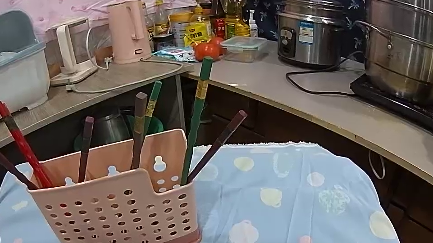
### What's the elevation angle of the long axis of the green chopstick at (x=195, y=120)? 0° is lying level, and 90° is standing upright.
74 degrees

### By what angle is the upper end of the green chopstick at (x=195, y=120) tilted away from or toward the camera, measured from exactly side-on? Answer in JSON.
{"direction": "toward", "degrees": 29}

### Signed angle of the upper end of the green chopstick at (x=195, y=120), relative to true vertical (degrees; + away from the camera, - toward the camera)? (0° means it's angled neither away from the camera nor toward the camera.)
0

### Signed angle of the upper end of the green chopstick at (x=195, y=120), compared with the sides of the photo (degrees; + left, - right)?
-11

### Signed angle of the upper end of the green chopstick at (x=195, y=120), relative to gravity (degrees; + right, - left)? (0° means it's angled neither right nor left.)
16

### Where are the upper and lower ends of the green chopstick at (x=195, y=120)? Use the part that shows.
(x=208, y=56) and (x=183, y=185)

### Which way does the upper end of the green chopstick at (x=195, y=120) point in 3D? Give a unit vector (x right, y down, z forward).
x=0.21, y=-0.87, z=-0.44

